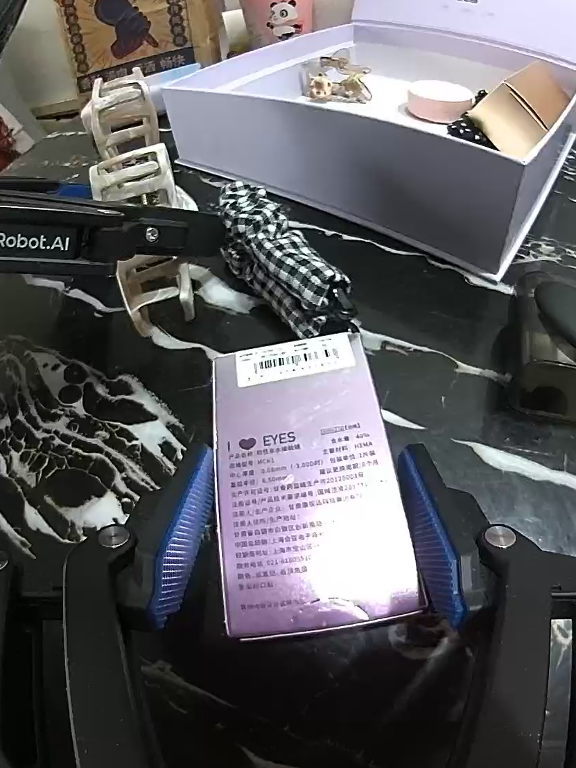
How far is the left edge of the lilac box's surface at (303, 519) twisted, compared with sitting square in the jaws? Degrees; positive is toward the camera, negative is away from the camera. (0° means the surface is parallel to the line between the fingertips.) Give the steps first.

Normal (right, down, forward): (-0.08, -0.64, -0.77)
Line between the fingertips: (1.00, 0.01, -0.04)
Result: -3

